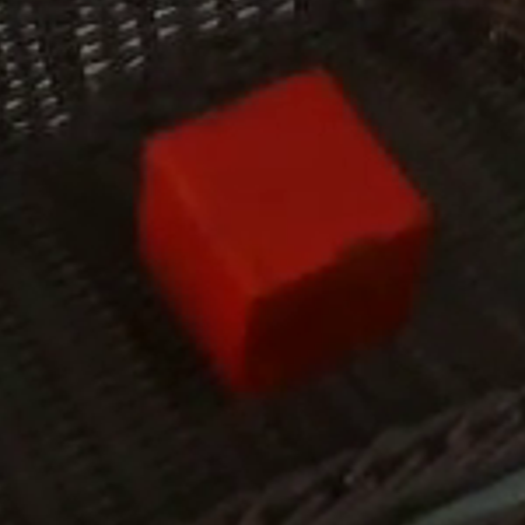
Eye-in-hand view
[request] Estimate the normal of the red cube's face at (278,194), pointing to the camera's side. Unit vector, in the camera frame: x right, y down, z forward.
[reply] x=0.10, y=-0.56, z=-0.82
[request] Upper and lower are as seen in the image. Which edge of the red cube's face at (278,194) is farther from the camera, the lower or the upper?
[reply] The upper edge
